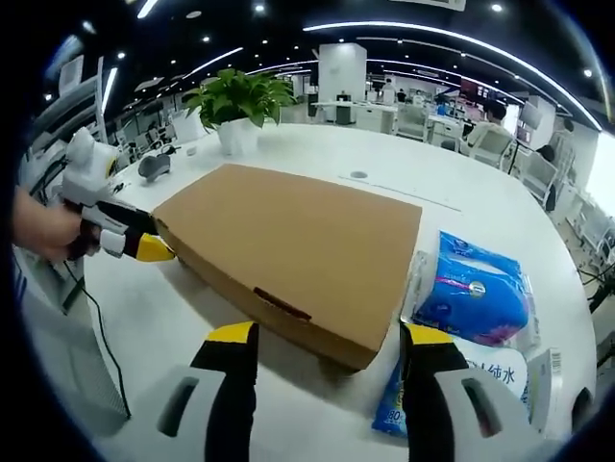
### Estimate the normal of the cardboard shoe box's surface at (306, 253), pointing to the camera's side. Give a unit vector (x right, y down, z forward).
x=-0.08, y=-0.75, z=-0.65

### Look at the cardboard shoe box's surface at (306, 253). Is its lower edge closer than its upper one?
yes

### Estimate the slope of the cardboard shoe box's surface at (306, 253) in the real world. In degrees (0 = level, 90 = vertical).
2°

